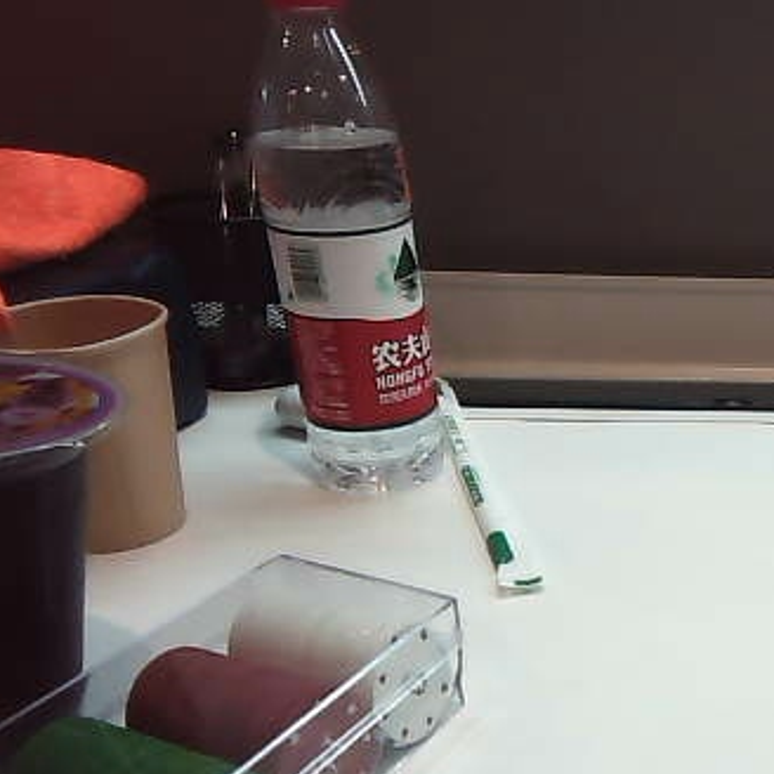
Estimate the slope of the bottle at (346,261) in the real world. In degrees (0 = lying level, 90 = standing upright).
88°
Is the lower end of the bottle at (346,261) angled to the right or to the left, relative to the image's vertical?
to the right
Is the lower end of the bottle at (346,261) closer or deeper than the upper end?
deeper
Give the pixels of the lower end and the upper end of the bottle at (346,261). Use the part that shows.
(386,489) and (300,0)
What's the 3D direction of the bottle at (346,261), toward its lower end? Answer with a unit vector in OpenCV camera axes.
x=0.13, y=0.95, z=0.30
